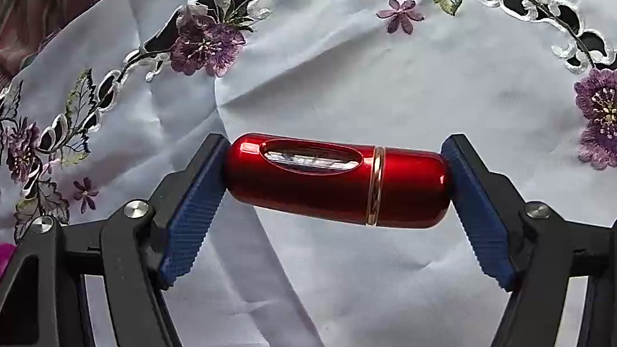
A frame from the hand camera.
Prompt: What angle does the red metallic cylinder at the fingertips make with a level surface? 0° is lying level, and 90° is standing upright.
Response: 9 deg

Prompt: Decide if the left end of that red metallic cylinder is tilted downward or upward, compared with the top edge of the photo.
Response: upward

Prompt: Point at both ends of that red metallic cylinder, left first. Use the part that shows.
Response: (x=224, y=160) and (x=450, y=196)

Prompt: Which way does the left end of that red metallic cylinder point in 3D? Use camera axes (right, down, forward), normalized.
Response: x=-0.97, y=-0.18, z=0.14

